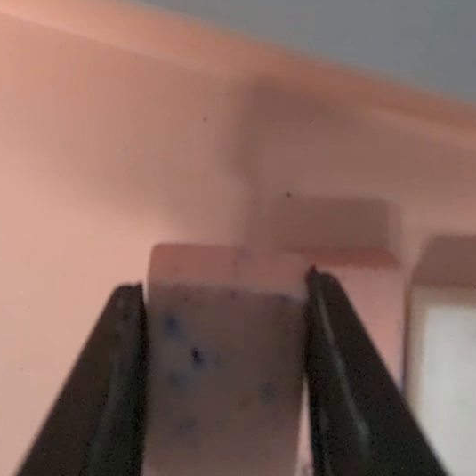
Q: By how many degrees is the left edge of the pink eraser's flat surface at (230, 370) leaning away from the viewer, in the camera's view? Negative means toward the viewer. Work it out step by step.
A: Normal (right, down, forward): [0.08, 0.31, -0.95]
Result: -4
